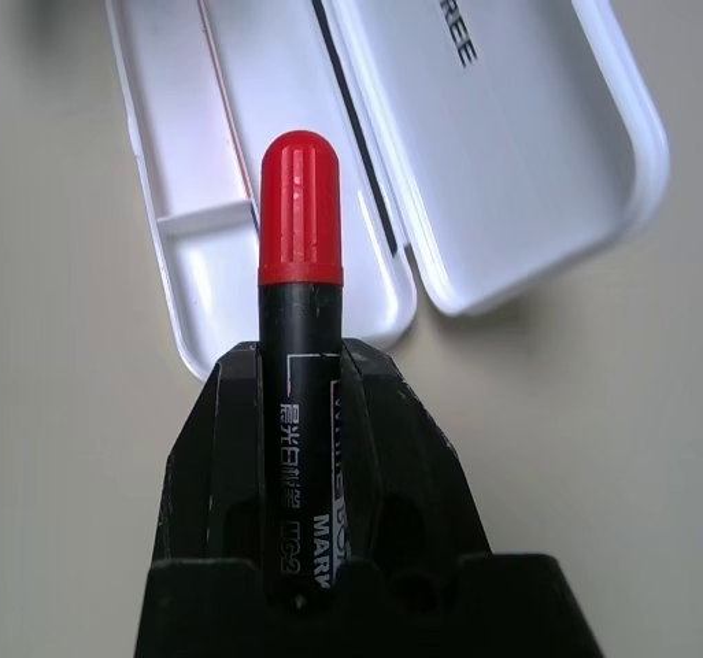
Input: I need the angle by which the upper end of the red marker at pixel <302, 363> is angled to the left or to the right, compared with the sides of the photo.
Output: 0 deg
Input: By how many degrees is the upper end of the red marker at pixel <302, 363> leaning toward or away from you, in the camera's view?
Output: 5 deg away
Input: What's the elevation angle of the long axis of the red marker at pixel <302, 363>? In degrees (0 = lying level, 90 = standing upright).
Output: 5 deg
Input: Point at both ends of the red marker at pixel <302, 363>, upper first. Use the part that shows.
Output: <301, 132> and <302, 606>
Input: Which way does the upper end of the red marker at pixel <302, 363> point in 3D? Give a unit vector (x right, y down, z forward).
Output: (-0.02, -0.99, 0.13)
